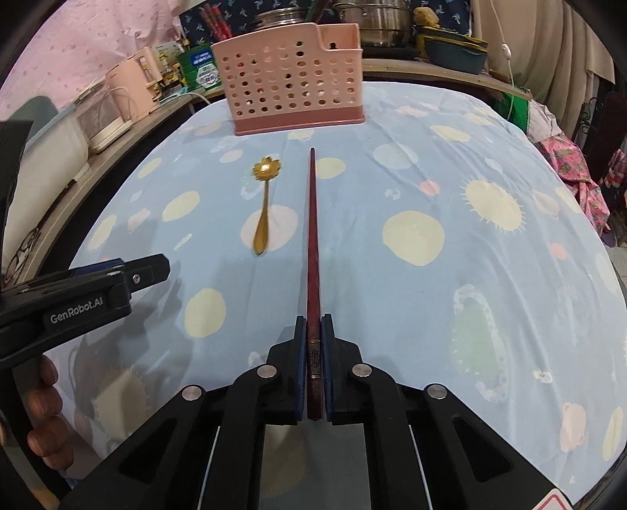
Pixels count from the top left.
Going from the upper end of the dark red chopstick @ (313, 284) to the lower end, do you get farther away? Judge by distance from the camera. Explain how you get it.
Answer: Ends: lower (315, 420); upper (312, 148)
Axis, upper to lower (right, down, forward): x=0.01, y=0.75, z=-0.66
Result: No.
